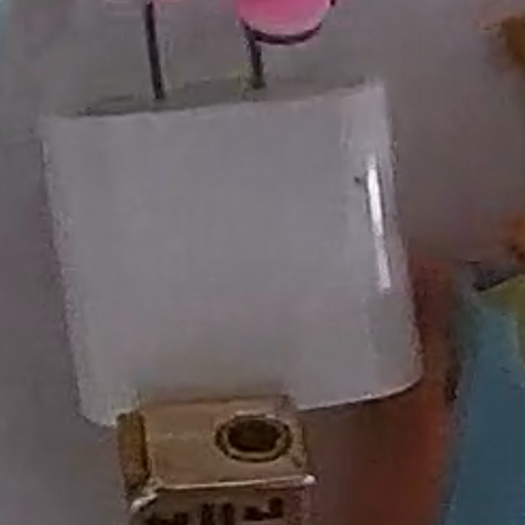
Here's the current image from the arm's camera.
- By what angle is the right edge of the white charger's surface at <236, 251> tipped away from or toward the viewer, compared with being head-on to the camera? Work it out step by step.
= Normal (right, down, forward): x=0.11, y=0.26, z=-0.96
Result: away by 6 degrees
